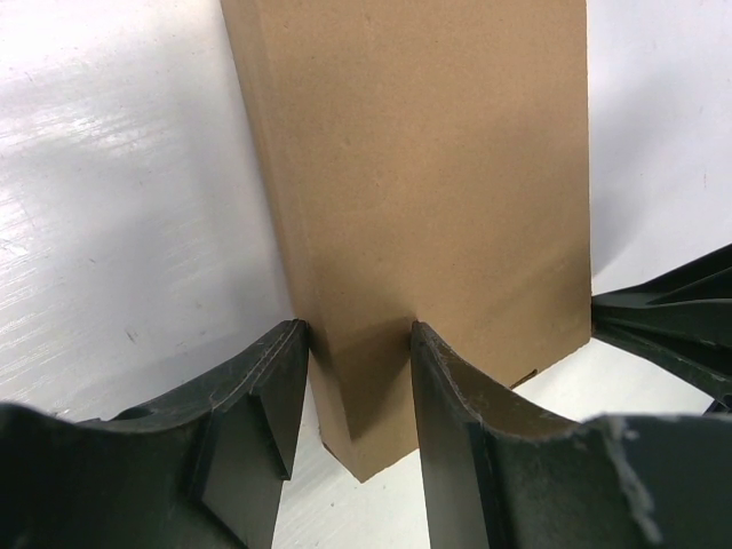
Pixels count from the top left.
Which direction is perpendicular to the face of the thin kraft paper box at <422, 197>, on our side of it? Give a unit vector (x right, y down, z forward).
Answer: (0.51, 0.19, -0.84)
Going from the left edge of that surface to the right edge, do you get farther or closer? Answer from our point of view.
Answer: farther
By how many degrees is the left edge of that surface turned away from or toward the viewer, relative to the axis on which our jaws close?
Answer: toward by 32°
